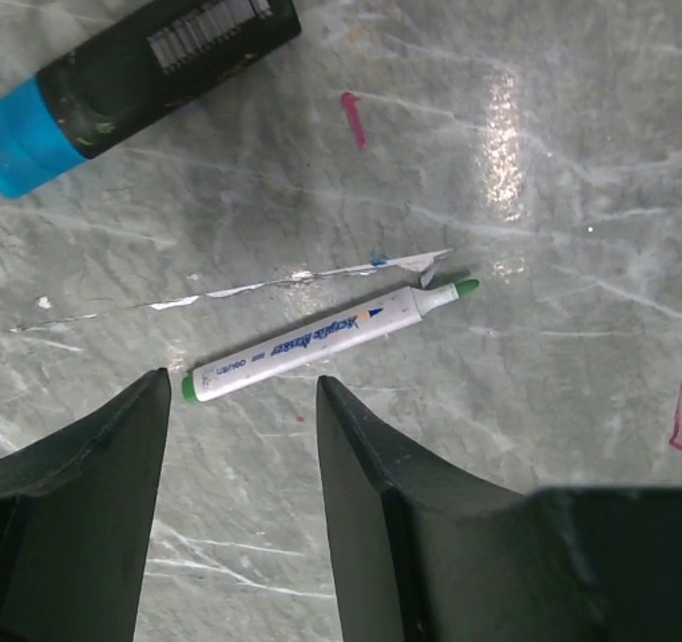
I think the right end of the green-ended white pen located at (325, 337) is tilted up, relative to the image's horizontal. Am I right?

yes

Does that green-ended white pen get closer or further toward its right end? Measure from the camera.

closer

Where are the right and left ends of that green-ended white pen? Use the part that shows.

(476, 278) and (182, 392)

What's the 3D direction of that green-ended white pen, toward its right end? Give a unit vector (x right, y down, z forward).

x=0.91, y=-0.36, z=-0.19

